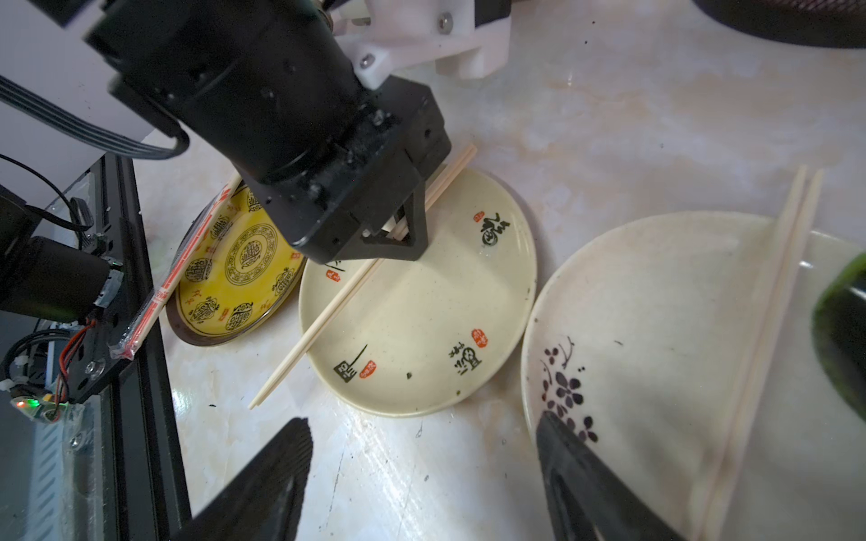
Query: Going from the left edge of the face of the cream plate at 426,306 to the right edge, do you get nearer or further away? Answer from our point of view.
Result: Nearer.
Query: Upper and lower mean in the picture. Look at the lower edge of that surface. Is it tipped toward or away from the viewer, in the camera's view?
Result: Toward the viewer.
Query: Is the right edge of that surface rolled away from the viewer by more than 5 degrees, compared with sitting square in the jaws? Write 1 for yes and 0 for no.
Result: 0
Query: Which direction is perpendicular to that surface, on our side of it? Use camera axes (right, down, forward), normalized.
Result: [-0.31, -0.41, -0.86]
